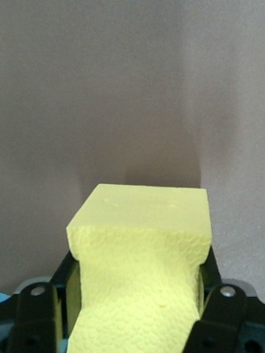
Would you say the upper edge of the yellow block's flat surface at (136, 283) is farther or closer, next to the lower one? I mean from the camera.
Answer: closer
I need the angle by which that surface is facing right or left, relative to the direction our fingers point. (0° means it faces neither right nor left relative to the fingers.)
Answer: left by 2 deg
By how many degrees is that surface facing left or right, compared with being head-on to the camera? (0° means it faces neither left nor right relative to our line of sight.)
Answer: left by 7 deg
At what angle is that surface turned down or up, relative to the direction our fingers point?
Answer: down by 3 deg
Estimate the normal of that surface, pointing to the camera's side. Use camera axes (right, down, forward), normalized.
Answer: [-0.12, 0.23, -0.96]
